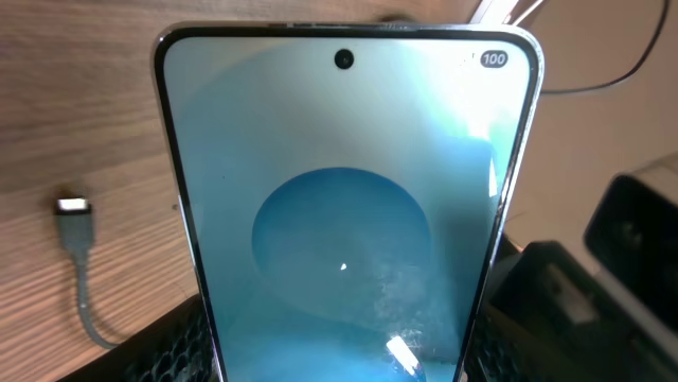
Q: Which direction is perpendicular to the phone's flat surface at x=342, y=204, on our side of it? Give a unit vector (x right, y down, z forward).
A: [-0.02, 0.39, -0.92]
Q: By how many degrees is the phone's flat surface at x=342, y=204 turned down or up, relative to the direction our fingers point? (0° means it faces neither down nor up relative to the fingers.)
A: Up by 3°.
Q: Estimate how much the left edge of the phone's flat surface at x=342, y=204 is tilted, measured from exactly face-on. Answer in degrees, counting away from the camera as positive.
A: 1
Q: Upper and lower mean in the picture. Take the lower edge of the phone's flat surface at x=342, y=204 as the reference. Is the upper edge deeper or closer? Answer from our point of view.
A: Closer.
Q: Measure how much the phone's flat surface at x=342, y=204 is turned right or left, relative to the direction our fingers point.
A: Left by 1°.
